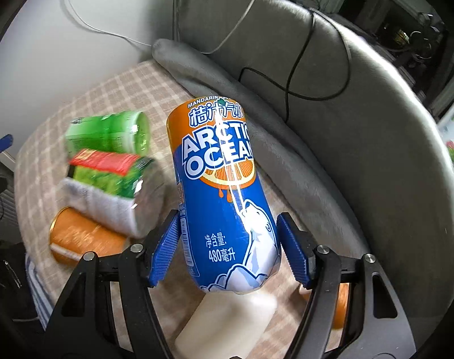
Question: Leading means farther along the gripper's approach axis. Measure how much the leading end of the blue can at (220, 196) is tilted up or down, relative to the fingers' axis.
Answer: Up by 60 deg.

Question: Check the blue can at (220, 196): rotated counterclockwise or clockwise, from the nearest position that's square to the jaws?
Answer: Counterclockwise.

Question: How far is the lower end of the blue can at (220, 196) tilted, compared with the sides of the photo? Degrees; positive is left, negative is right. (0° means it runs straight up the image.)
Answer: -11

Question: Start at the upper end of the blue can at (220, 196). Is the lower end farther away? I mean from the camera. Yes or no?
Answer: No.

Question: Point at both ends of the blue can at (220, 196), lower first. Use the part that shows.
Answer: (241, 293) and (203, 97)

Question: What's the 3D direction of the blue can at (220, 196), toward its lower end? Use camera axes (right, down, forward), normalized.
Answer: x=0.19, y=0.96, z=-0.20

